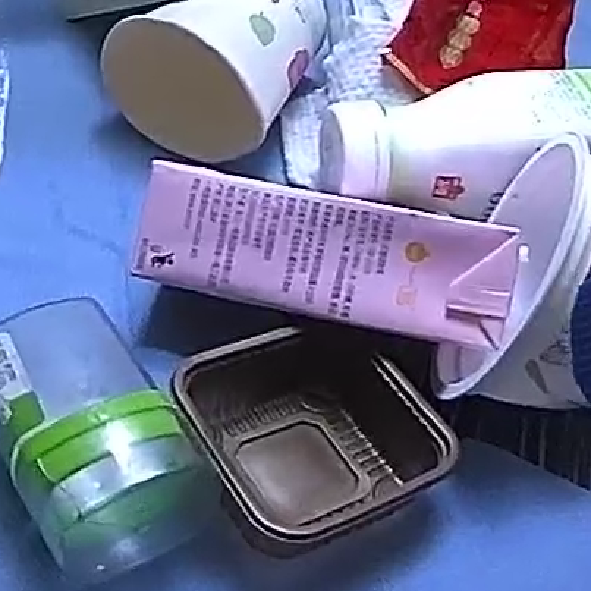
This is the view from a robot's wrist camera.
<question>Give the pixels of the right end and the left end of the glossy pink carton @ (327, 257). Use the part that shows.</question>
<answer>(515, 297) and (140, 212)</answer>
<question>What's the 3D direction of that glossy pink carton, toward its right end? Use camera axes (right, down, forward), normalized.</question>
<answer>(0.96, 0.24, -0.11)</answer>
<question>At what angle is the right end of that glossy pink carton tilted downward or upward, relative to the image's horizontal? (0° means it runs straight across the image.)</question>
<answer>13° downward</answer>
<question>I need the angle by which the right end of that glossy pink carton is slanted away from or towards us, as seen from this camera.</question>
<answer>5° towards us</answer>
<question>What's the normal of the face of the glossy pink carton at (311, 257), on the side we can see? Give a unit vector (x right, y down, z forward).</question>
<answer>(-0.13, 0.07, -0.99)</answer>
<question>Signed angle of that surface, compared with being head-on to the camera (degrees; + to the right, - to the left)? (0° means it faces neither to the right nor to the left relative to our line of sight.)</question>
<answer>-7</answer>
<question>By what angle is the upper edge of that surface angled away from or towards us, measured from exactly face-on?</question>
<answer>2° towards us</answer>
